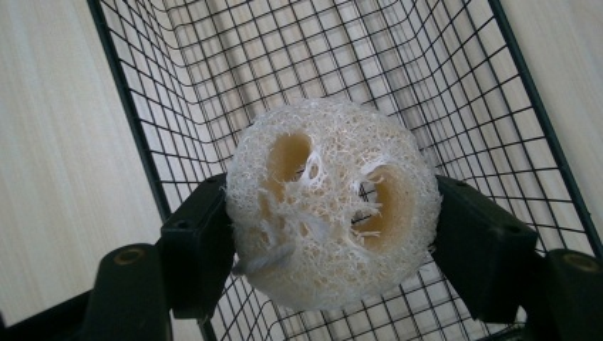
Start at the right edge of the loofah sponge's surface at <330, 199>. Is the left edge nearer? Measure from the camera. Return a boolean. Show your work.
Normal (right, down, forward): x=0.07, y=-0.17, z=-0.98
Result: True
